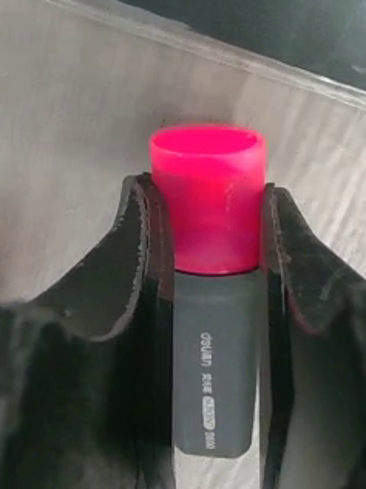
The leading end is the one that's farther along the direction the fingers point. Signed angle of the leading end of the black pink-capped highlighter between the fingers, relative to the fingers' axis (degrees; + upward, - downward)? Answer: 50
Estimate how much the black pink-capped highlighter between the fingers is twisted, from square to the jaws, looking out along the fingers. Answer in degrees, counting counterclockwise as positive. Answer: 0
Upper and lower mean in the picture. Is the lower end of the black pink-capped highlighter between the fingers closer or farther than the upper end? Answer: farther
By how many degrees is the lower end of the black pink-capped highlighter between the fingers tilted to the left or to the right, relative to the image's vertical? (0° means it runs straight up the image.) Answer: 0°
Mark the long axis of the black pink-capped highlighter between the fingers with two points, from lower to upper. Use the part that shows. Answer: [215, 457] and [214, 125]
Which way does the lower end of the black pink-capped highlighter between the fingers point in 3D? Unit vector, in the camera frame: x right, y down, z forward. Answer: [0.02, 0.93, 0.38]
